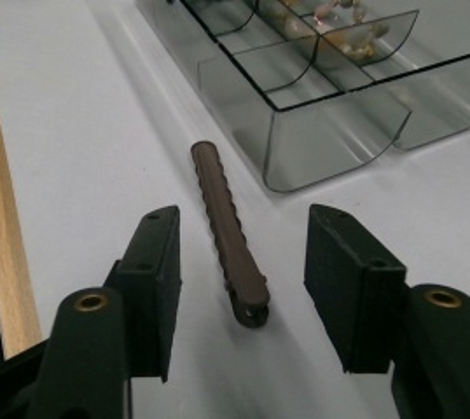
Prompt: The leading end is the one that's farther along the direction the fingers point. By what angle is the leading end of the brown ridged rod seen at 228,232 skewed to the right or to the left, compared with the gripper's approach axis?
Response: 13 deg left.

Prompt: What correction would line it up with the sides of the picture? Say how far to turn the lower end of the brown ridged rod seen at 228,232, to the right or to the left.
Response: Turn it 17 deg left.

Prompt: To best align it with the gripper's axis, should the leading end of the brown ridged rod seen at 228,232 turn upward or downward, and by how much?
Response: Turn it 29 deg down.

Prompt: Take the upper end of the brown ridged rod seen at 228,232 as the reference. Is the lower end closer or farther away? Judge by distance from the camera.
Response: Closer.

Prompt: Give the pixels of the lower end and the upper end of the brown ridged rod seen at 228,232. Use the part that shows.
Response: 256,326 and 201,141

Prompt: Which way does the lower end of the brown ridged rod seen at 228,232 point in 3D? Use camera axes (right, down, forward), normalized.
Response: (0.23, 0.71, -0.66)

